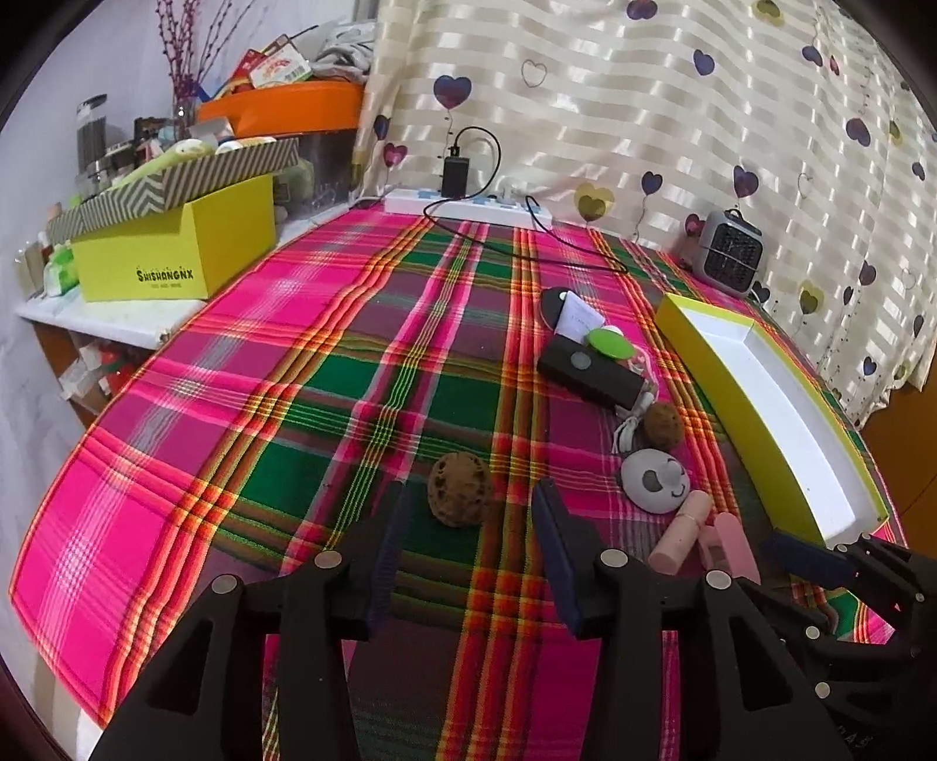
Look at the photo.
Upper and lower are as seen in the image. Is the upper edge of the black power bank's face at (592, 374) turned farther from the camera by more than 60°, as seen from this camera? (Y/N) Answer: N
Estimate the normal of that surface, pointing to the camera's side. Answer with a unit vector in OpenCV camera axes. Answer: (-0.06, -0.56, -0.83)
